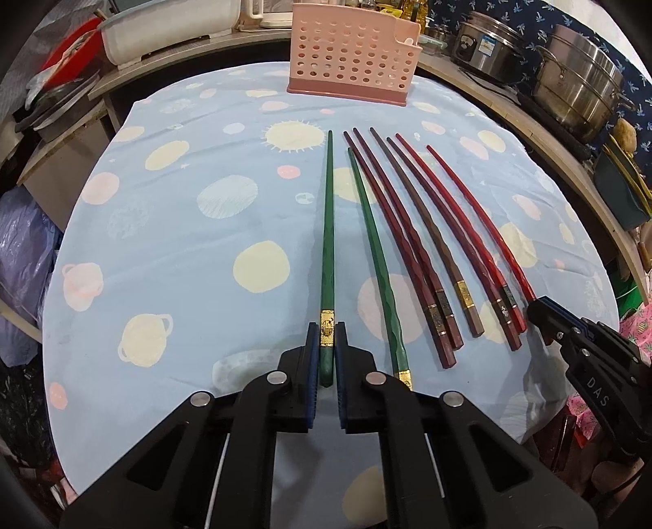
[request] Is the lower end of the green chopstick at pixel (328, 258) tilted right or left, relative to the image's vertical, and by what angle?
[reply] left by 1°
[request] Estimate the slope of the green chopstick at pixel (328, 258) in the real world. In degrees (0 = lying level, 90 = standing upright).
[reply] 2°
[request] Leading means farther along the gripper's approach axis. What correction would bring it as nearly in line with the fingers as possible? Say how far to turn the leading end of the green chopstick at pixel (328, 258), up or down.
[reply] turn it down by 41°
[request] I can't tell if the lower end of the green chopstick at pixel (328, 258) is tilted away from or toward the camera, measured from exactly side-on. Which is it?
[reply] toward the camera
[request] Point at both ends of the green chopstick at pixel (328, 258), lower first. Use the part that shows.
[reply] (325, 386) and (330, 130)
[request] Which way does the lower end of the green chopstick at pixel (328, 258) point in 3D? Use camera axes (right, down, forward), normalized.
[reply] [-0.02, 0.84, -0.55]
